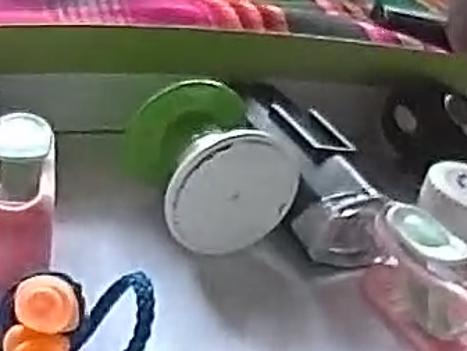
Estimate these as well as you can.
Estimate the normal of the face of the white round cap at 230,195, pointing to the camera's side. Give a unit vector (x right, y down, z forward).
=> [0.42, 0.51, -0.75]
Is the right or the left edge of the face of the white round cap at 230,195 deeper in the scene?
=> right
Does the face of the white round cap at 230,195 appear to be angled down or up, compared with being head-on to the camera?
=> down
